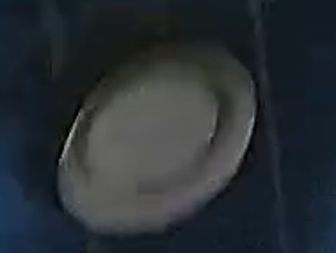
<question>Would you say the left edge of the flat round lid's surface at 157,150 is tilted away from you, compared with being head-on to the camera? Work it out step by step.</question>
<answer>Normal (right, down, forward): [0.47, 0.28, -0.84]
Result: No.</answer>
